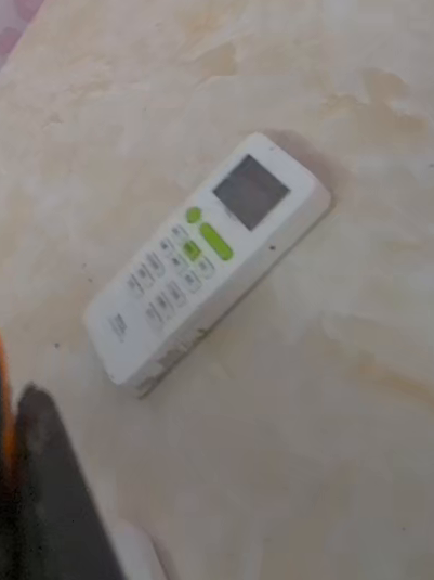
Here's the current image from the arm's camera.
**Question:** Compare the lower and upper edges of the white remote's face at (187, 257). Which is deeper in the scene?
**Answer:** the upper edge

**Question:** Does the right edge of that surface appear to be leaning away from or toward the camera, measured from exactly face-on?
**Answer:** toward the camera

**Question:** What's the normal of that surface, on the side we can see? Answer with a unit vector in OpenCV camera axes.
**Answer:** [-0.54, -0.44, -0.72]

